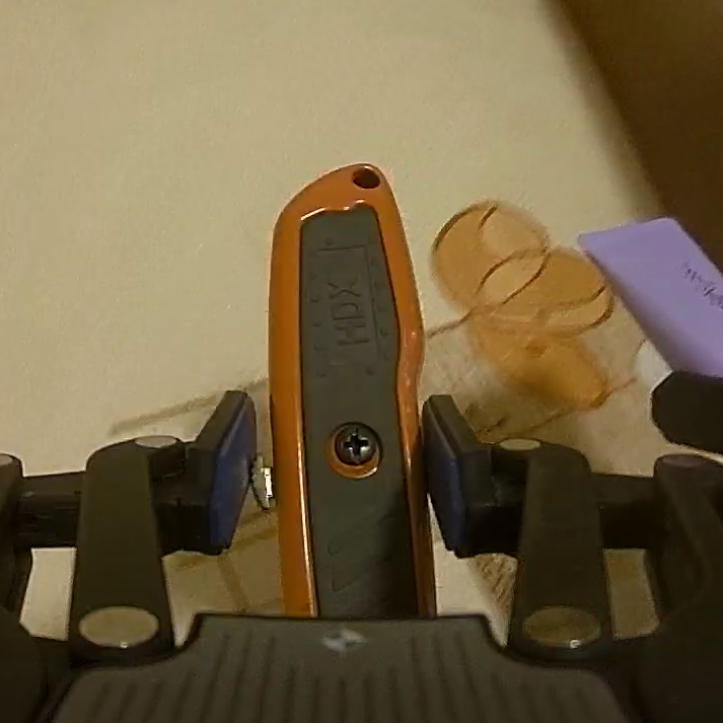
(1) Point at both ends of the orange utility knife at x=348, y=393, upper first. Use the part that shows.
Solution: x=336, y=165 and x=359, y=619
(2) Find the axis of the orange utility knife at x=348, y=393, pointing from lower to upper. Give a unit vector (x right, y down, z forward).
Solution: [-0.06, -0.91, 0.41]
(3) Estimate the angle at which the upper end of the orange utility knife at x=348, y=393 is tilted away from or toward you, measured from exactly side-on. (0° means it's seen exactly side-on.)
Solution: 24° away from me
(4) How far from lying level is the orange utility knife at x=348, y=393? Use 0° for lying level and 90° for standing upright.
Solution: 5°
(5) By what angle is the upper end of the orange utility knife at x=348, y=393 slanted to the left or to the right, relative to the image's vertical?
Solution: 3° to the left
